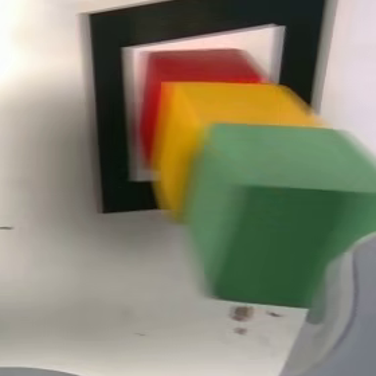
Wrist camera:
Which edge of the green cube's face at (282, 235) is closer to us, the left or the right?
Left

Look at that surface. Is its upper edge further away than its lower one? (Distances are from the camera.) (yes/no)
No

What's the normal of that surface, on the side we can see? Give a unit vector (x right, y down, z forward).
(0.14, 0.46, -0.88)

